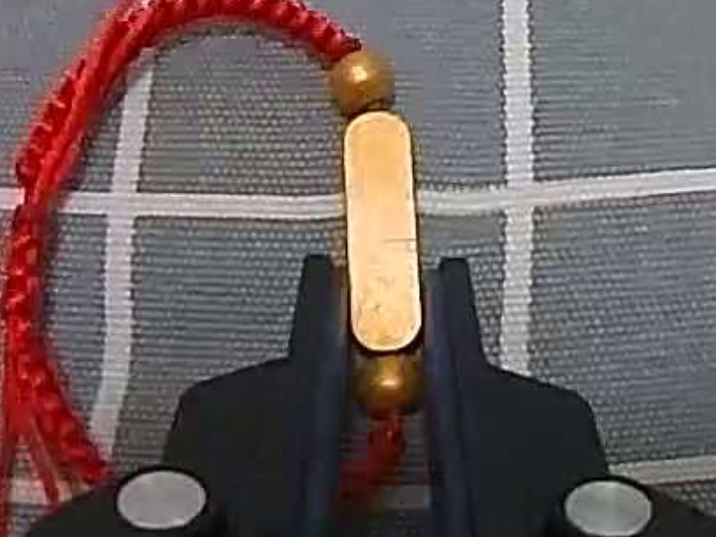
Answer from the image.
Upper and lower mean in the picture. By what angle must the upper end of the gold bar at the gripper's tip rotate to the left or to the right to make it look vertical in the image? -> Turn it to the right by 3 degrees
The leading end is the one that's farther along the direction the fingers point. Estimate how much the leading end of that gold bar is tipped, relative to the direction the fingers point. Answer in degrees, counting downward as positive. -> -32
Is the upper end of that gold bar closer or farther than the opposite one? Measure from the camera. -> Farther
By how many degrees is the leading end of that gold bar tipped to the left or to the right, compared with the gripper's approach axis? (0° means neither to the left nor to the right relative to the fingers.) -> To the left by 3 degrees
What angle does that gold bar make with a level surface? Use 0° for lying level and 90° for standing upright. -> 9 degrees
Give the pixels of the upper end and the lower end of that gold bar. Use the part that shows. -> (x=376, y=111) and (x=387, y=352)
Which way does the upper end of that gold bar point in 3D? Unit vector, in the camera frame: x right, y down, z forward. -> (-0.02, -0.86, 0.51)
